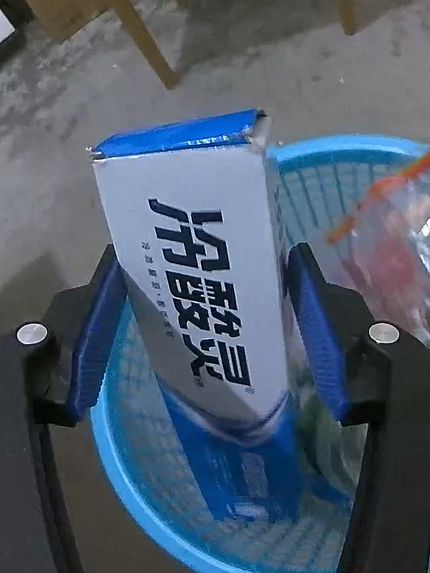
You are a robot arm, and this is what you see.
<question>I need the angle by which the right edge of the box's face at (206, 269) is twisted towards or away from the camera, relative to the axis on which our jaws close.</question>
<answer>16 degrees towards the camera</answer>
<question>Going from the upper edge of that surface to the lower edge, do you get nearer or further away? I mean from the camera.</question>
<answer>Further away</answer>
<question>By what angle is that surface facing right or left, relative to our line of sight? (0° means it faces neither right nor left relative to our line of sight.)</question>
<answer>19 degrees left</answer>
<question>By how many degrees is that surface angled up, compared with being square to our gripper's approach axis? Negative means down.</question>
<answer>1</answer>
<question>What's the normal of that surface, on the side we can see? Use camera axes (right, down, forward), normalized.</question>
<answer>(-0.27, 0.51, -0.82)</answer>
